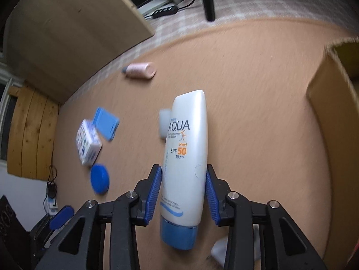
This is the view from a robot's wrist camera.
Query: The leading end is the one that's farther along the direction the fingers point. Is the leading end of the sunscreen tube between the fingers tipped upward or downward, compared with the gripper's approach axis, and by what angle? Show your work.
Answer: Ends: upper (x=189, y=89); lower (x=176, y=249)
Axis, lower to upper (right, down, forward): [0.08, -0.98, 0.16]
Fingers: [0.01, -0.27, 0.96]
Result: 65° upward
